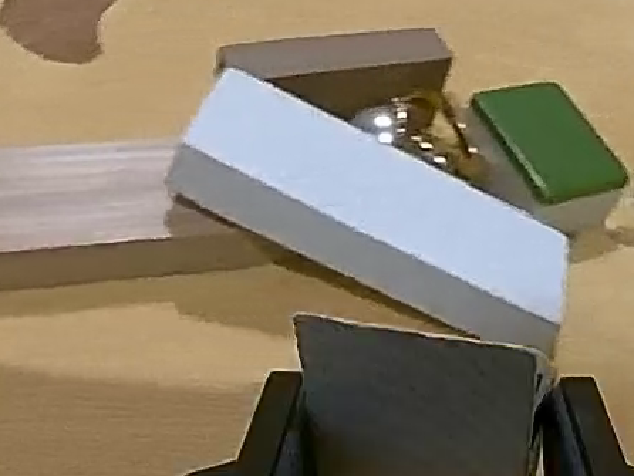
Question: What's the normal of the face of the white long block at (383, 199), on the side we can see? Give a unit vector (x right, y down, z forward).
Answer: [0.35, -0.58, -0.73]

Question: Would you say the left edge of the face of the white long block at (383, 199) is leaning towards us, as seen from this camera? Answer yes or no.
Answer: Yes.

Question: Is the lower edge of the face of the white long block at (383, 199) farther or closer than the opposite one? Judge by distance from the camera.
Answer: Closer.

